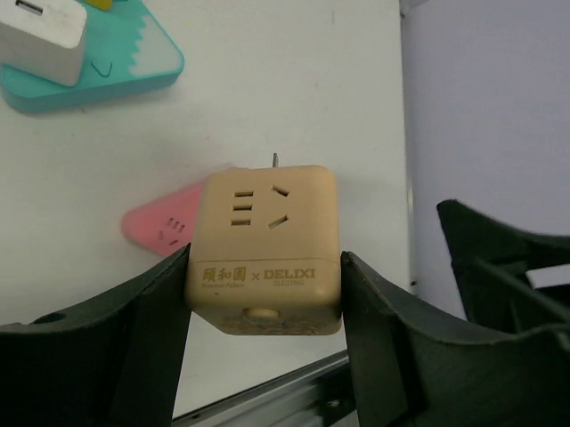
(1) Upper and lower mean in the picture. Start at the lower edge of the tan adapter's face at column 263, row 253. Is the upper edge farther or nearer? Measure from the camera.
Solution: Farther.
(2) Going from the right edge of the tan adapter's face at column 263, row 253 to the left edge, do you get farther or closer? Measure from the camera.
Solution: Farther.
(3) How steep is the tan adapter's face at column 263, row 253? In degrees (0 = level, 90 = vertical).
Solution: 59 deg.
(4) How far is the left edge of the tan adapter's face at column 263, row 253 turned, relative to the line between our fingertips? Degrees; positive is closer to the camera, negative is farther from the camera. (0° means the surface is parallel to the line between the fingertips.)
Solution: -8
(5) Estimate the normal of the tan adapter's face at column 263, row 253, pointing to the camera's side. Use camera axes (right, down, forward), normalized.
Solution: [-0.14, -0.55, -0.83]
